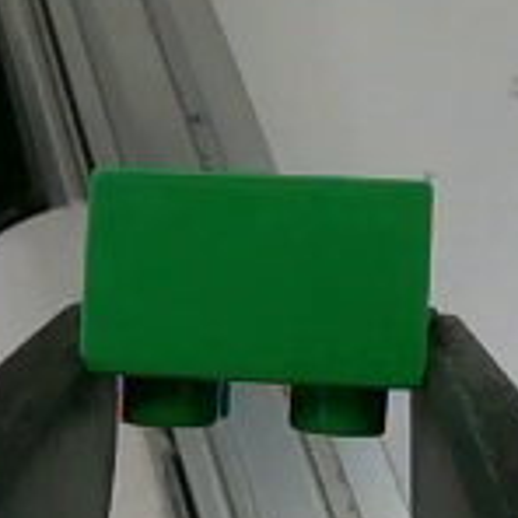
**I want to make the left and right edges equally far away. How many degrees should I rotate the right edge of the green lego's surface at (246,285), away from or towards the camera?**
turn it 4° away from the camera

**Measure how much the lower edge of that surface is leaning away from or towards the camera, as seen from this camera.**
6° towards

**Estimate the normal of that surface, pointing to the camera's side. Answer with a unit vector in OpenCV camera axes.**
(-0.06, -0.11, -0.99)

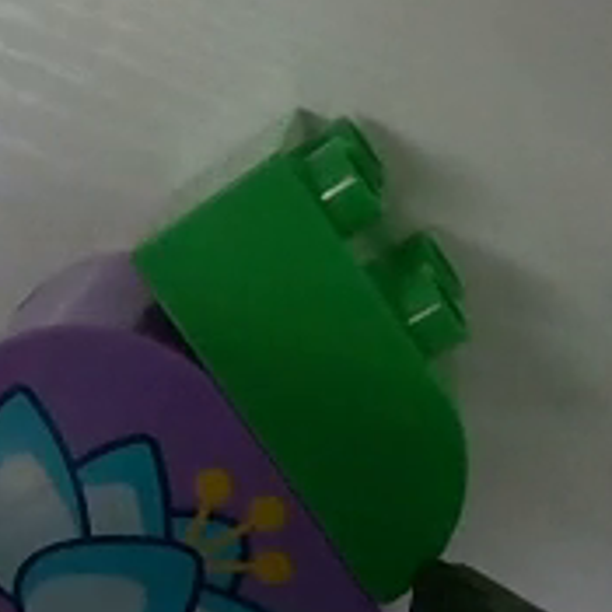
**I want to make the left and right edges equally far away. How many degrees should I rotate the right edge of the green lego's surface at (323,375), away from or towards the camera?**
turn it 3° away from the camera

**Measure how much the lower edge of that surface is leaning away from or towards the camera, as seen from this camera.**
18° away

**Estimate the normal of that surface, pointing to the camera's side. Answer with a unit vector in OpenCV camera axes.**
(-0.05, 0.27, -0.96)

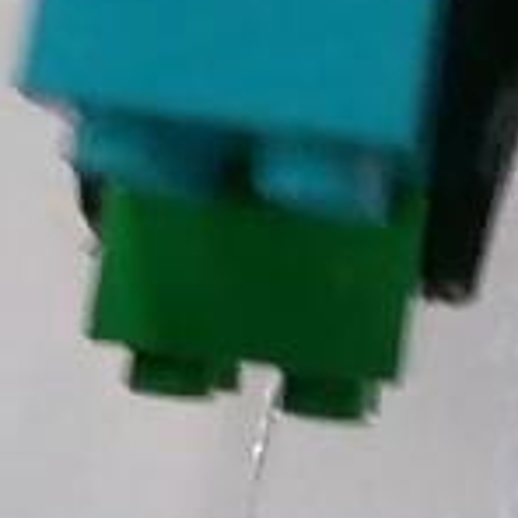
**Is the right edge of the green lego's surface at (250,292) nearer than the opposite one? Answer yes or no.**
yes

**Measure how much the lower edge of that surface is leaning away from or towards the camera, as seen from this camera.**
15° away

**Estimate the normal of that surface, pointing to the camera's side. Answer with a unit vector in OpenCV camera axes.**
(-0.18, 0.24, -0.95)

